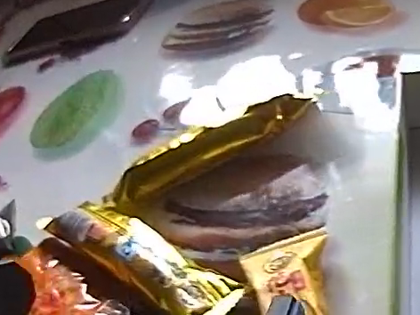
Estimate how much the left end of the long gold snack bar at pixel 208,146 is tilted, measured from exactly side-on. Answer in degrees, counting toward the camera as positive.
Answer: -2
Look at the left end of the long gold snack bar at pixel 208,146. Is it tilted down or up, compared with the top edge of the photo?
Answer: Down.
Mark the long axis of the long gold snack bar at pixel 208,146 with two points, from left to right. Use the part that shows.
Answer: 107,200 and 311,96
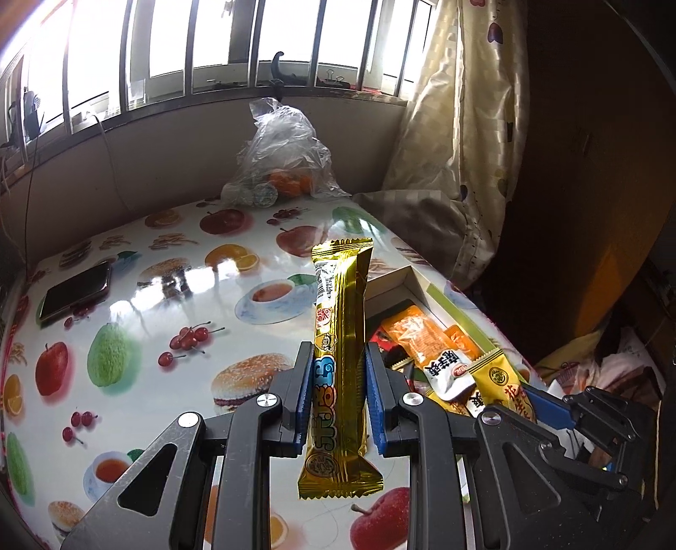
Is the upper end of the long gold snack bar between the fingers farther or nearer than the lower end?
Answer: Farther.
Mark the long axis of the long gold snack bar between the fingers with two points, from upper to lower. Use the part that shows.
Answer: 342,238 and 334,500
